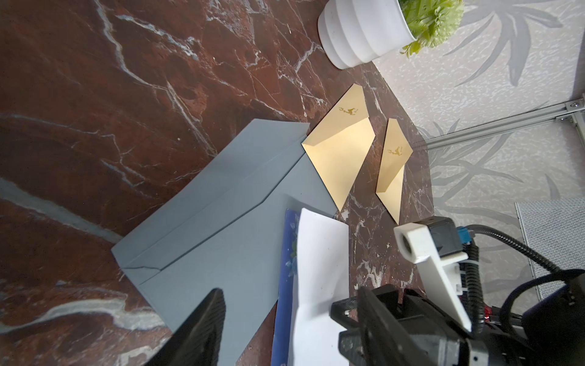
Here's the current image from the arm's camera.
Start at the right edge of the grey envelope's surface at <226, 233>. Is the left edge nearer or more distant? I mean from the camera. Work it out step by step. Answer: Normal (right, down, forward): (0.70, -0.15, -0.70)
Result: Nearer.
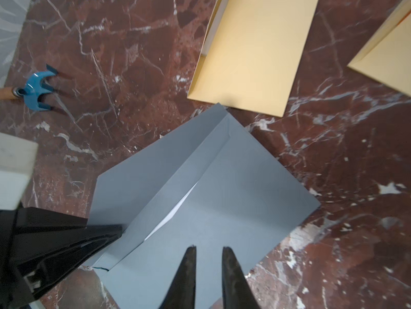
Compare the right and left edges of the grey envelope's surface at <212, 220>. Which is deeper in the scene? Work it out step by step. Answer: Normal (right, down, forward): (-0.32, -0.06, -0.95)
Result: Left.
